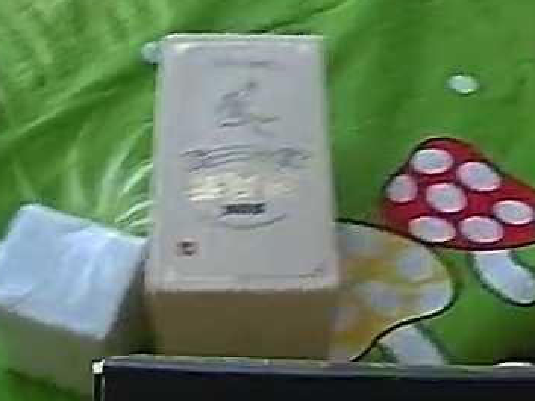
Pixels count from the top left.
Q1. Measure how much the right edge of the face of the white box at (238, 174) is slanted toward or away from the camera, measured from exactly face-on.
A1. Toward the camera by 1°.

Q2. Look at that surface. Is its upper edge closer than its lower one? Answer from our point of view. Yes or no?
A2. No.

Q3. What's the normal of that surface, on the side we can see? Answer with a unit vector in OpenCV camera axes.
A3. (0.00, -0.58, -0.82)

